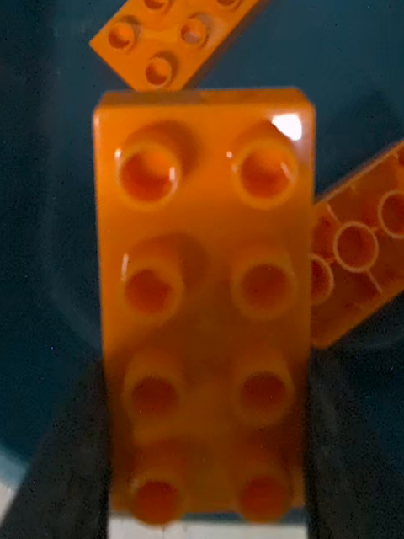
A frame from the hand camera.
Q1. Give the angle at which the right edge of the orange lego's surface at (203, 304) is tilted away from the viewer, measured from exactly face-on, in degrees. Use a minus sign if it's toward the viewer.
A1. 2

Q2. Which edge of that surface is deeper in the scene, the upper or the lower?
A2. the lower edge

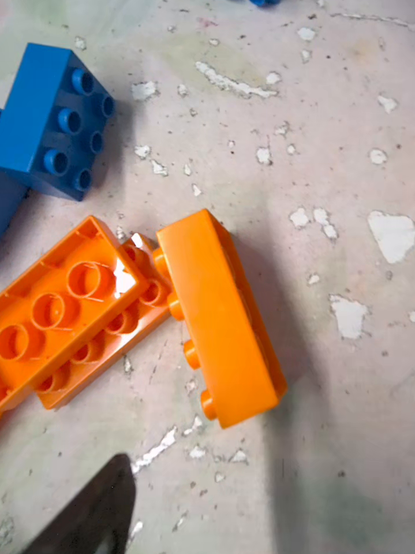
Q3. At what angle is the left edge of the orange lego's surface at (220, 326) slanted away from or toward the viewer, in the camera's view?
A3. 15° away from the viewer

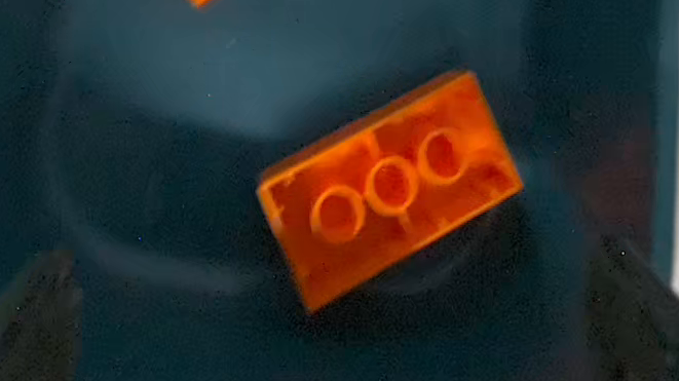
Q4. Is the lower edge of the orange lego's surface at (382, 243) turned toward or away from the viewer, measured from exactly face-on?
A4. away from the viewer

